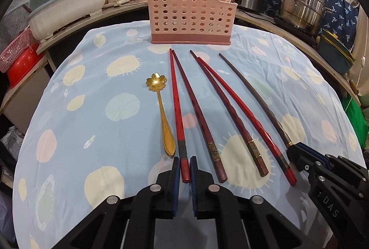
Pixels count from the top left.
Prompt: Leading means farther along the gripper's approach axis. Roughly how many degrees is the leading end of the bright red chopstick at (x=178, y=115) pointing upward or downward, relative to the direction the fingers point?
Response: up by 41°

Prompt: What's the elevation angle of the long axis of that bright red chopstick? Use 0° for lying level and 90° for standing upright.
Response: 0°

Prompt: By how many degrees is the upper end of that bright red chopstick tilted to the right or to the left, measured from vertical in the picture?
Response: left by 7°

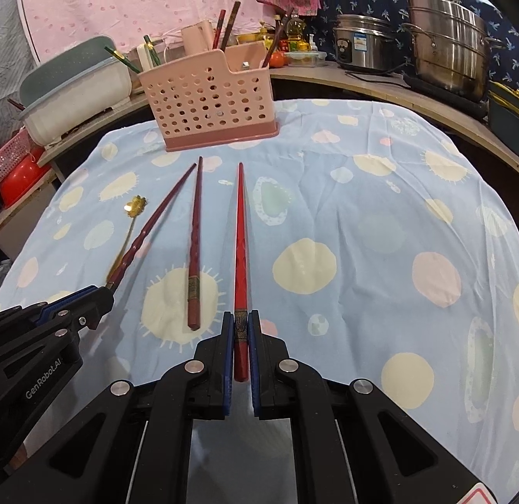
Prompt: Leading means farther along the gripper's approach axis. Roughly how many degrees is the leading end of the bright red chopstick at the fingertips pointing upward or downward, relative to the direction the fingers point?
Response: up by 27°

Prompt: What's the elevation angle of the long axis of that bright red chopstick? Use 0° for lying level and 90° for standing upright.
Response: 11°

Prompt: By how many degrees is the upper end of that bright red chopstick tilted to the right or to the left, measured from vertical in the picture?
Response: 0°

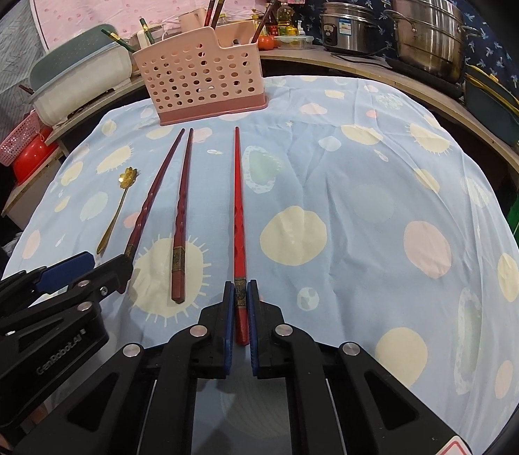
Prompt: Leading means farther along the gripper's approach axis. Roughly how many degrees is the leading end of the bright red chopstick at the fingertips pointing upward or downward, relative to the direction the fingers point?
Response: up by 37°

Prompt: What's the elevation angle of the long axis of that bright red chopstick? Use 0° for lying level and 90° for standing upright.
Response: 3°

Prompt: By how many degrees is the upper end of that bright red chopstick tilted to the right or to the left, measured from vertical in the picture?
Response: left by 1°

